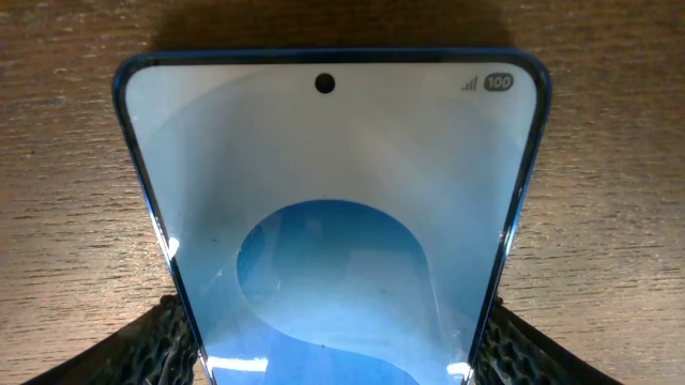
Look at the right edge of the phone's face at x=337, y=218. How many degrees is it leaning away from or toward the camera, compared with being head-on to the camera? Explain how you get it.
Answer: Normal (right, down, forward): x=-0.02, y=0.47, z=-0.88
Result: toward by 2 degrees
